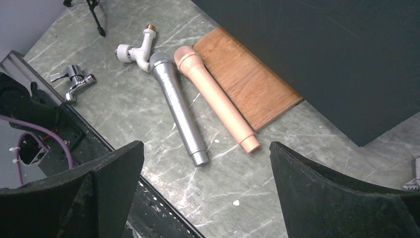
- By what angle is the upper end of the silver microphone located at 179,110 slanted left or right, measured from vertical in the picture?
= Left by 21 deg.
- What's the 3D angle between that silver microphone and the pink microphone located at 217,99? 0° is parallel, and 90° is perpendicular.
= 12 deg.
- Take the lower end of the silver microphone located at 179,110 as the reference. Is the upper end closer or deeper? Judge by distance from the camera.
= Deeper.
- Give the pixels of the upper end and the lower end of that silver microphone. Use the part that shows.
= 157,52 and 201,166
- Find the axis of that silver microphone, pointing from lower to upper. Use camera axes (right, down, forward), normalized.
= (-0.37, -0.88, 0.29)
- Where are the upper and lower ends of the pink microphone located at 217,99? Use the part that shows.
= 178,48 and 255,149
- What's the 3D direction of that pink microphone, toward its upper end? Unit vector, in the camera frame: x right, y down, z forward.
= (-0.56, -0.77, 0.31)
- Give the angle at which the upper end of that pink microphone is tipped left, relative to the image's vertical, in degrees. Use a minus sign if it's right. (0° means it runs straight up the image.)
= 37
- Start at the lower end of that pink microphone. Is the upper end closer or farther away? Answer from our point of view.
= Farther away.
